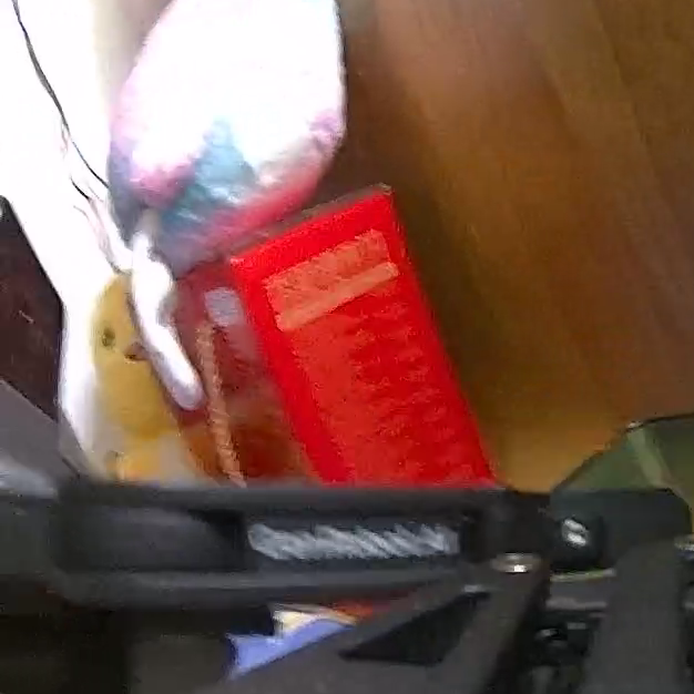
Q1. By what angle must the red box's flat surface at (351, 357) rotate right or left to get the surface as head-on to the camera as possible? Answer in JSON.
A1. {"turn": "left", "degrees": 29}

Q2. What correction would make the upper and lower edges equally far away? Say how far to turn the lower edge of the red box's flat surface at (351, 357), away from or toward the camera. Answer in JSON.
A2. {"turn": "away", "degrees": 4}

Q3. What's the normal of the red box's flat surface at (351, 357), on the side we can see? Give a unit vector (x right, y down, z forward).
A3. (0.47, -0.07, -0.88)

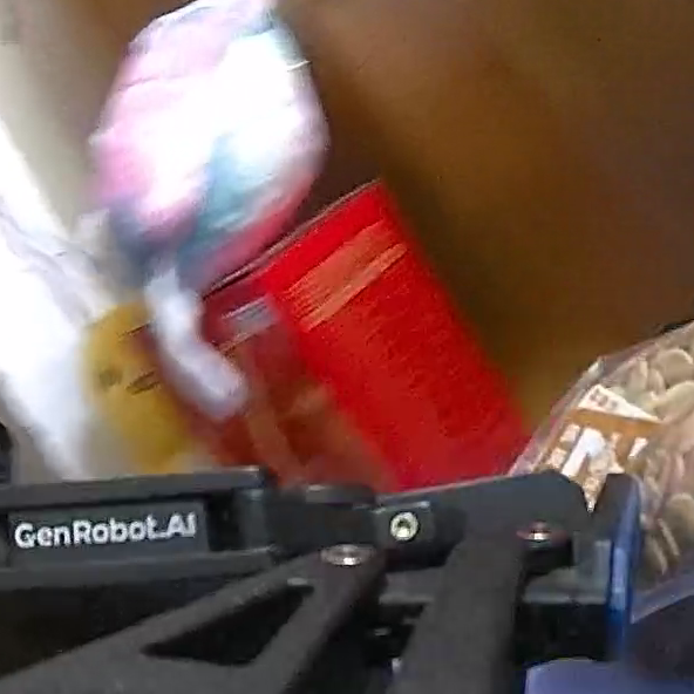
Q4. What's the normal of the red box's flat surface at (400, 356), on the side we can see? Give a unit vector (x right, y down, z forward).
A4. (0.50, -0.15, -0.85)

